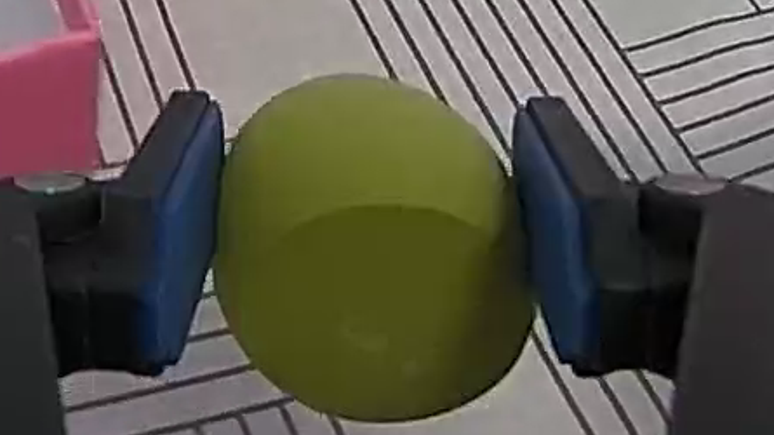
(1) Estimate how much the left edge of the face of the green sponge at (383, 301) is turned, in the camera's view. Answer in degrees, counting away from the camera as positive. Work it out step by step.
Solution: Normal (right, down, forward): (-0.01, 0.46, -0.89)
Result: 1
